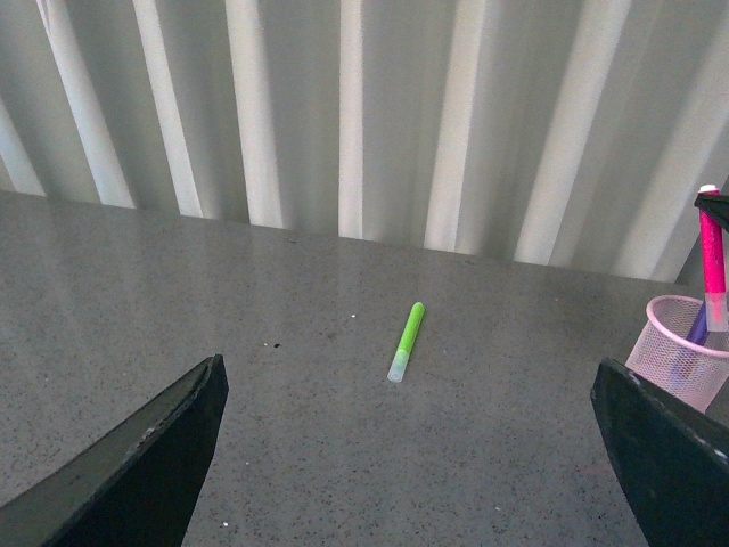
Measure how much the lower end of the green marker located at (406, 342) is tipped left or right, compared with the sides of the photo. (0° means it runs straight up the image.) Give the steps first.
Ends: lower (392, 382); upper (420, 302)
Result: 19 degrees left
